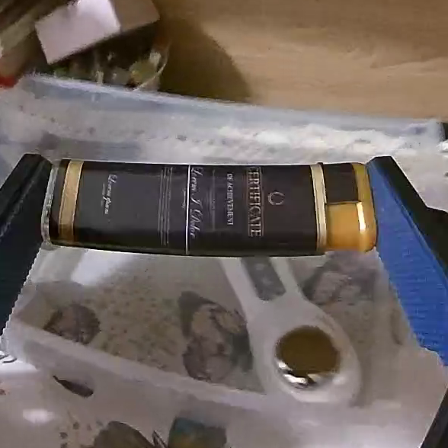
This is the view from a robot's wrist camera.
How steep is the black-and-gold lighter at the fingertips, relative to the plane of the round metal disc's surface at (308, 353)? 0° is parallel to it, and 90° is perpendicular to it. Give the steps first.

Ends: right (379, 208); left (44, 202)
Axis, left to right (right, down, forward): (1.00, 0.02, -0.01)
Other normal: (-0.02, -0.59, -0.81)
Result: 1°

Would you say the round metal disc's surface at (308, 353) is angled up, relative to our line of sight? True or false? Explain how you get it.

Normal (right, down, forward): (-0.02, -0.59, -0.81)
Result: true

